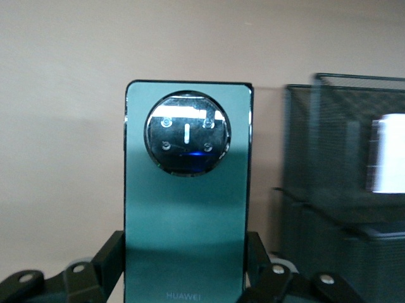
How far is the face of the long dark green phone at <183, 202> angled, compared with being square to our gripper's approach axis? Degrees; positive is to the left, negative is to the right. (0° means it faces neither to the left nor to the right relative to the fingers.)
1
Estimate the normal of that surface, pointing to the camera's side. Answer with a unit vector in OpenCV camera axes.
[-0.02, 0.06, -1.00]
